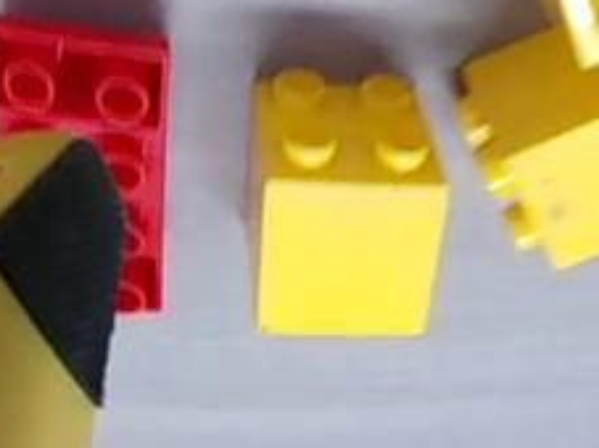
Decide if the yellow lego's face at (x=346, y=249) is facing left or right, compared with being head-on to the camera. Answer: Right.
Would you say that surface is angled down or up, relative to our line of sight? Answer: Down.
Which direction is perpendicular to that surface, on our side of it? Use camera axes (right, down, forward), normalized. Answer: [0.09, 0.64, -0.76]
